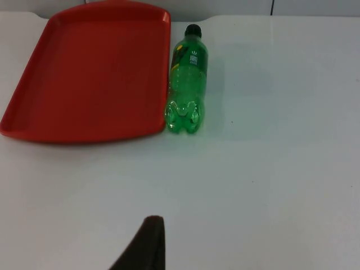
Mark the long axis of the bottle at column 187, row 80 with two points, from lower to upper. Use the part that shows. column 181, row 133 and column 194, row 24
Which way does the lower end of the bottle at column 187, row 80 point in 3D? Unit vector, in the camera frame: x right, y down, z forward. [-0.10, 0.81, -0.57]
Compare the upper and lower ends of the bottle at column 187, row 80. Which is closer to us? lower
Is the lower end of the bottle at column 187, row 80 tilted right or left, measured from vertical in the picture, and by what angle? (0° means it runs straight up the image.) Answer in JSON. {"direction": "left", "degrees": 7}
